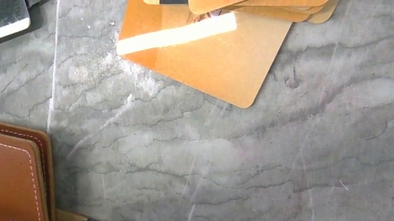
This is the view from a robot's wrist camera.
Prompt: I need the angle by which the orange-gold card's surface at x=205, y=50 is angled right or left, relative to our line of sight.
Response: 16° left

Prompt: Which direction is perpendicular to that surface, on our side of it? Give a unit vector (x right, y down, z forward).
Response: [-0.29, 0.17, -0.94]

